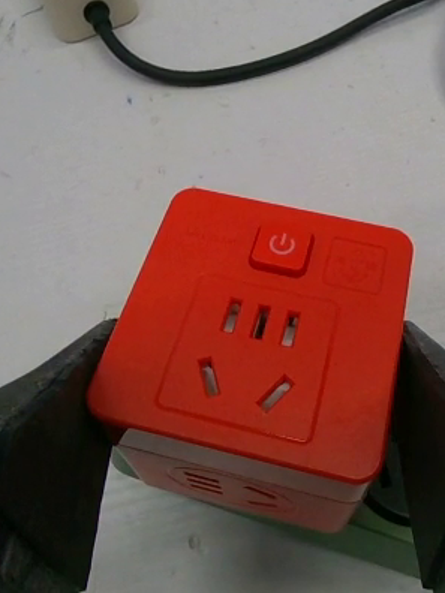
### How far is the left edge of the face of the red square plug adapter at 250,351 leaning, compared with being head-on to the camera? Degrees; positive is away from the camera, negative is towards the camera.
3

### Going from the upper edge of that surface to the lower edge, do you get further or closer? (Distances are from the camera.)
closer

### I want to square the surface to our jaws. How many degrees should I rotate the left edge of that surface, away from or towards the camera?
0°

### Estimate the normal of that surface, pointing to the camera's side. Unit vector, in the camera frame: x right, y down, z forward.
x=-0.10, y=-0.39, z=-0.92

